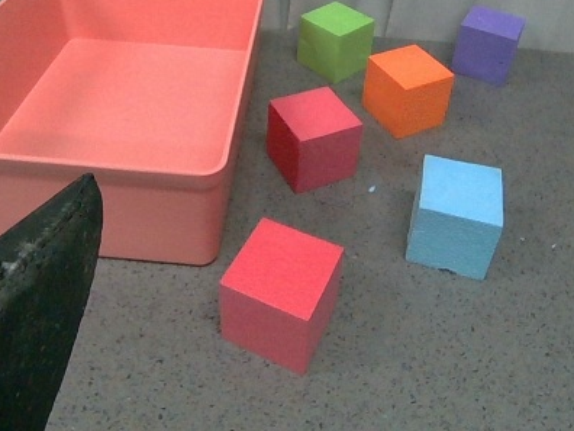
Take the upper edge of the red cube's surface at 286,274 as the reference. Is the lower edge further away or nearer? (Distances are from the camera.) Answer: nearer
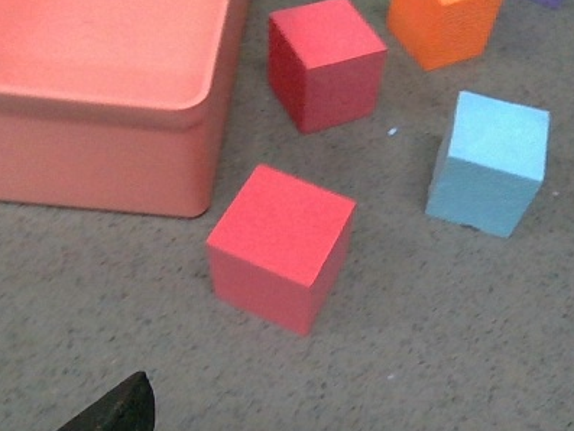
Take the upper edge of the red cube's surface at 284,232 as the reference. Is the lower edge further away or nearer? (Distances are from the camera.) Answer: nearer
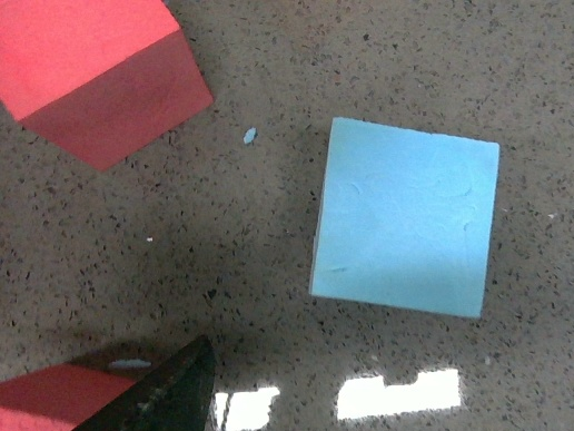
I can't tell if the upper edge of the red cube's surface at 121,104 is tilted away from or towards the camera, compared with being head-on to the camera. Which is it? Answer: towards the camera
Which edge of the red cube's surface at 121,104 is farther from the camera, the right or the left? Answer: the right edge
